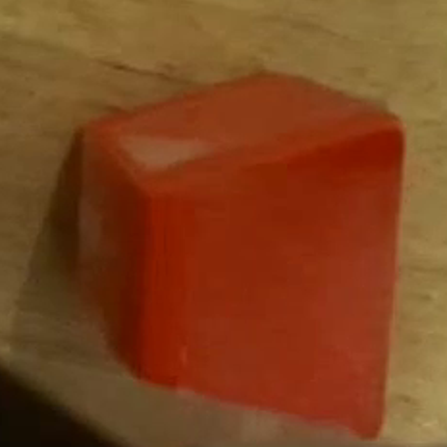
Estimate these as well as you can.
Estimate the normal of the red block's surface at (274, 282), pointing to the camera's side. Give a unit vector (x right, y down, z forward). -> [0.46, 0.29, -0.84]
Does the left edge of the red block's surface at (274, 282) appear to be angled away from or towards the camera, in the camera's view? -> towards the camera
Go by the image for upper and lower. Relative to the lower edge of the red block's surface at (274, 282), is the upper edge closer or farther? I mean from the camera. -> closer
